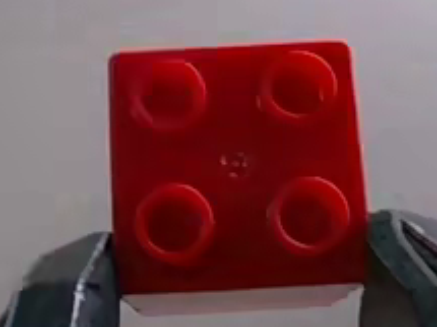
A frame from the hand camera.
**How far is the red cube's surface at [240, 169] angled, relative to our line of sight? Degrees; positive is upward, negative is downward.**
11

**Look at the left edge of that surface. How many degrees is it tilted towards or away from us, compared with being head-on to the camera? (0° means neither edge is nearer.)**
Towards us by 4 deg.

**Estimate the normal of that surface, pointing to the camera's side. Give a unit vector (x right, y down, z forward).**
(0.04, -0.20, -0.98)

